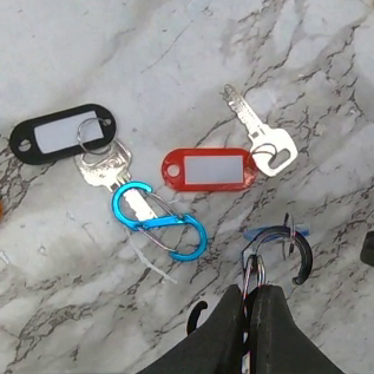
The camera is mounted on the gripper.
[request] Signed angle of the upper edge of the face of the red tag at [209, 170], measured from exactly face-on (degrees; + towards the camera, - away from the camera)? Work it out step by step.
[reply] Normal (right, down, forward): [0.03, -0.08, -1.00]
Result: -6
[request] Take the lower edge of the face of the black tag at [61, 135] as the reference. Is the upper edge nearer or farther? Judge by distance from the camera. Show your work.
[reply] Normal (right, down, forward): [0.03, -0.17, -0.99]
Result: farther
